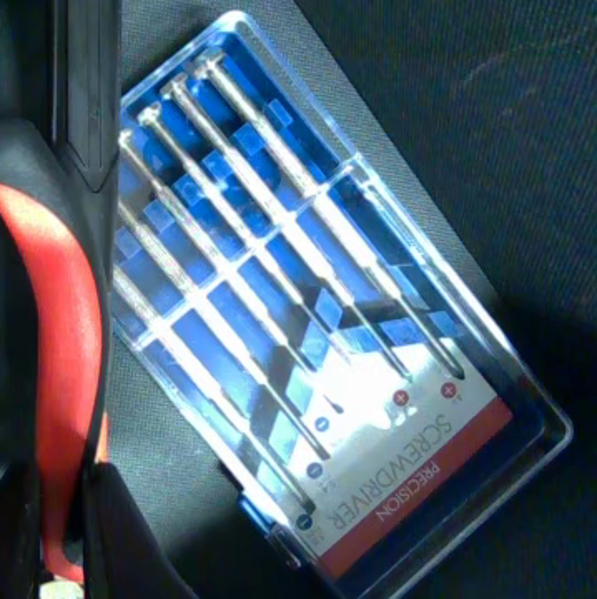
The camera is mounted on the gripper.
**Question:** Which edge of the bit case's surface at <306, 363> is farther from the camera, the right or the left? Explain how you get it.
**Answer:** Normal (right, down, forward): x=0.49, y=0.03, z=-0.87
Result: right

